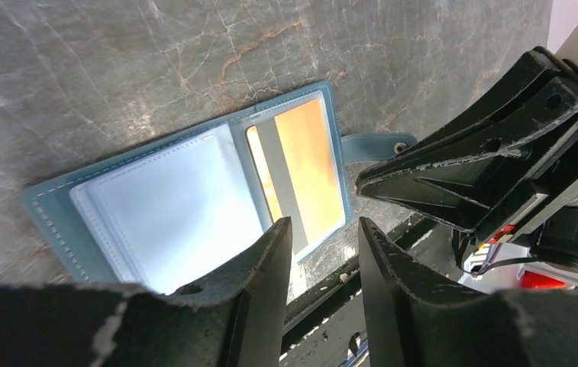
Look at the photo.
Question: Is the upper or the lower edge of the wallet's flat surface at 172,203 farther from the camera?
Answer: lower

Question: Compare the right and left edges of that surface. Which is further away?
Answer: right

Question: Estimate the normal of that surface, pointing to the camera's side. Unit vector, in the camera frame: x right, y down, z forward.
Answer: x=0.57, y=0.18, z=-0.80

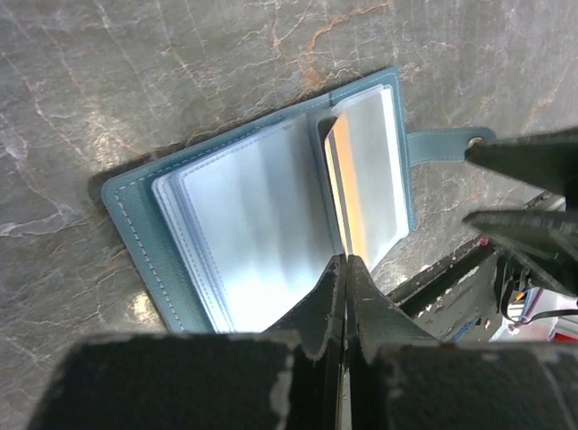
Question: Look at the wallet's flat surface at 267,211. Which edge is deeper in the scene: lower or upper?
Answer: lower

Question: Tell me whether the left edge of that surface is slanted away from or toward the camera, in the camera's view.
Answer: toward

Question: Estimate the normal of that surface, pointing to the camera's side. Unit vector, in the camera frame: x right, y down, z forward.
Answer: x=0.64, y=0.19, z=-0.75

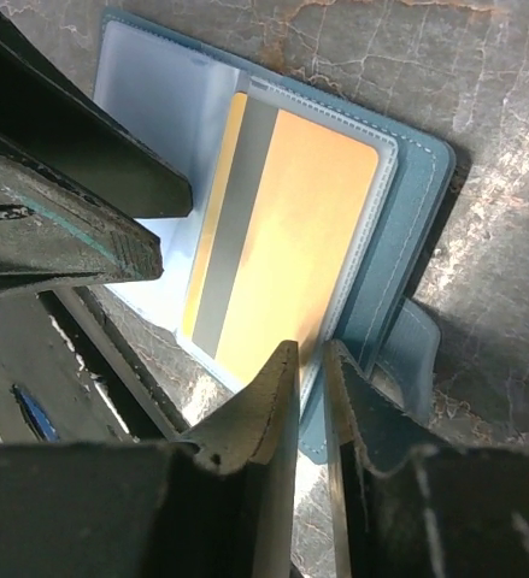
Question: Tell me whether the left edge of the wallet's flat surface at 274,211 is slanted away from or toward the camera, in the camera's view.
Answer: away

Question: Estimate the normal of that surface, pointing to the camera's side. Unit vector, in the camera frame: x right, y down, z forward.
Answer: x=-0.68, y=0.13, z=-0.72

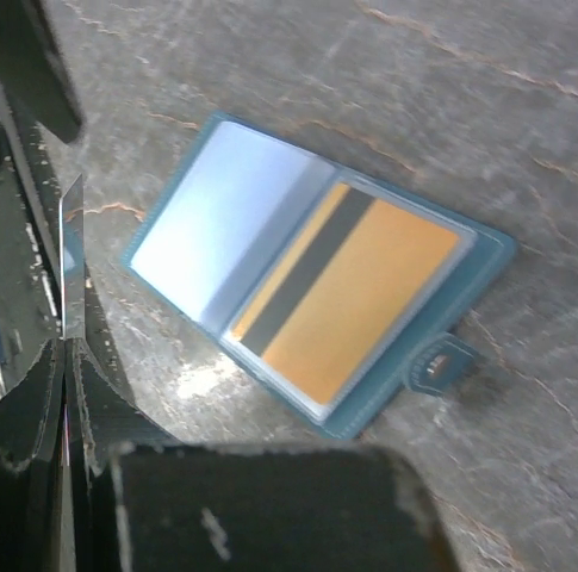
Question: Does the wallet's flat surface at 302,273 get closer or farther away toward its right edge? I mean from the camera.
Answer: closer

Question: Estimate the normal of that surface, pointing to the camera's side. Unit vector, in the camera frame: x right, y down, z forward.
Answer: x=-0.33, y=-0.19, z=-0.92

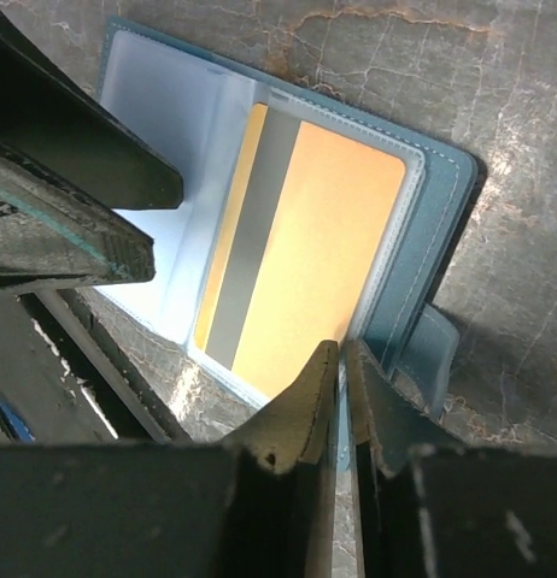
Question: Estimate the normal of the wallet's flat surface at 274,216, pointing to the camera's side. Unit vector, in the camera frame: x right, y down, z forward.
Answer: x=-0.62, y=0.10, z=-0.77

